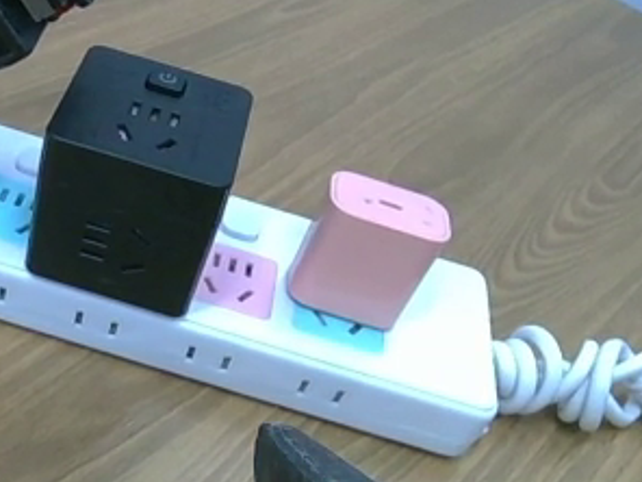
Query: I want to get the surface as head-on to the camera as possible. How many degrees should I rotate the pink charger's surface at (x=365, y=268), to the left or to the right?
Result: Turn it 3 deg right
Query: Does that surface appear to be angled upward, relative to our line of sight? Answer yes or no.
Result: No
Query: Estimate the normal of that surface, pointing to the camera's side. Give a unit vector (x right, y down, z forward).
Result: x=-0.08, y=0.59, z=-0.81
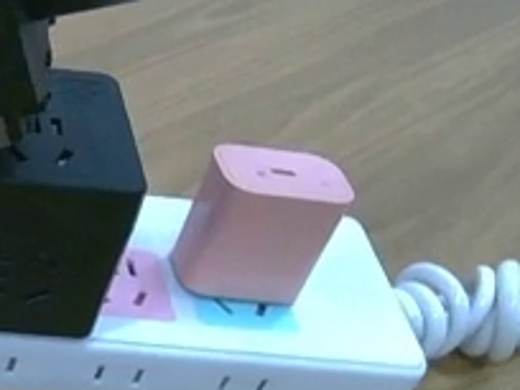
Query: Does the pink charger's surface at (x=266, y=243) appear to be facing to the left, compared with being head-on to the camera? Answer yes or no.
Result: No
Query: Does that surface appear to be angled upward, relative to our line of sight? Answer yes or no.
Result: No
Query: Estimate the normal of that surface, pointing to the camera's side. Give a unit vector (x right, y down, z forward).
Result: x=0.16, y=0.69, z=-0.71
